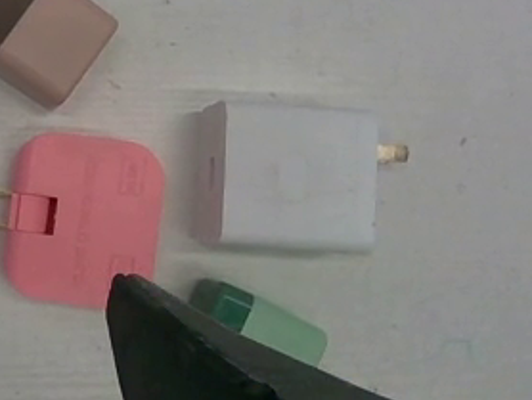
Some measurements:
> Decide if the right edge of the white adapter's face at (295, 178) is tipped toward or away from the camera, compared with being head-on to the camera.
away
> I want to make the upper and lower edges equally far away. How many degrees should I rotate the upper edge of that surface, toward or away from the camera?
turn it toward the camera by 3°
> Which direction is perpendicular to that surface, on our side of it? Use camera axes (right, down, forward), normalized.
(0.38, -0.03, -0.93)
